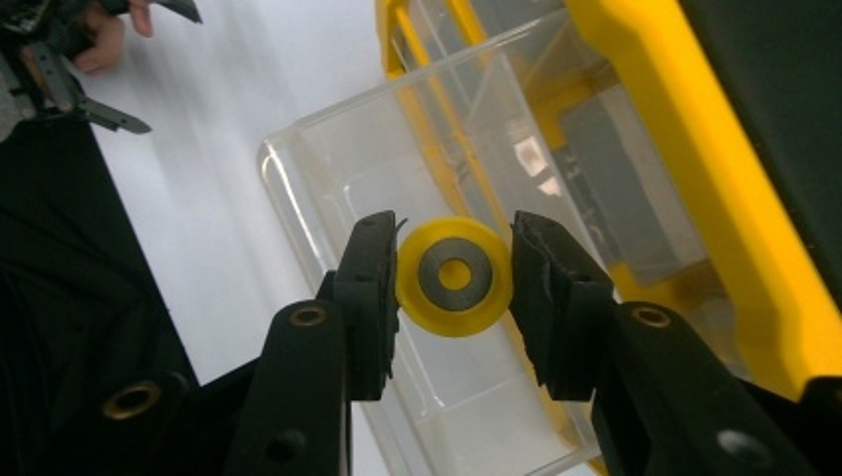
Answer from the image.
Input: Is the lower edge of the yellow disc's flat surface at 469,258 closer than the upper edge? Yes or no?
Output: Yes
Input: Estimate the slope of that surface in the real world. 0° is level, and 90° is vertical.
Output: 15 degrees
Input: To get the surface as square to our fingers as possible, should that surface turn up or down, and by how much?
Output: Turn it 34 degrees down
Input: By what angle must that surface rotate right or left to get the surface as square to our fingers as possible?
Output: Turn it 5 degrees right
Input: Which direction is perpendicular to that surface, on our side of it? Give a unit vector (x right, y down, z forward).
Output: [-0.07, -0.28, -0.96]
